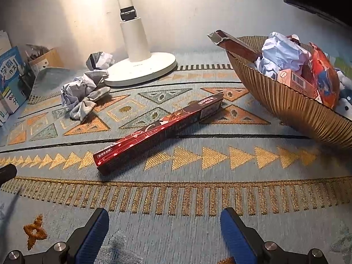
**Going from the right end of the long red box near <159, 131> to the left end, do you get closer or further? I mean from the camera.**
Closer.

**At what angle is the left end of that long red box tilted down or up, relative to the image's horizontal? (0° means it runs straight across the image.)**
28° down.

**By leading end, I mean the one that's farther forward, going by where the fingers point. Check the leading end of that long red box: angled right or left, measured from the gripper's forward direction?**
Right.

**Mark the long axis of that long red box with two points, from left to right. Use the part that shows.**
<96, 167> and <224, 98>

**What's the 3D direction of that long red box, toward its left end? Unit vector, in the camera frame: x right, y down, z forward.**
(-0.82, 0.45, -0.36)

